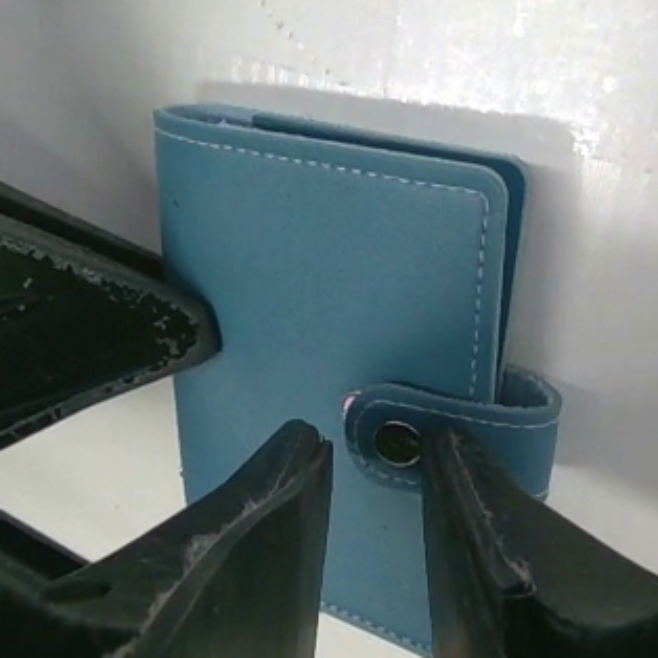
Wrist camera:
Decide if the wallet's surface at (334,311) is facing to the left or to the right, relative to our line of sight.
To the left.

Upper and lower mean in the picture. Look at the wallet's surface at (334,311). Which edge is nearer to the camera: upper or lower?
The upper edge.

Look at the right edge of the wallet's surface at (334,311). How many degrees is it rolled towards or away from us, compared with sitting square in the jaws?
Towards us by 30°.

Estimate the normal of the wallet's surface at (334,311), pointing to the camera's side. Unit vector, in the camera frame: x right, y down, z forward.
[-0.55, 0.37, -0.75]

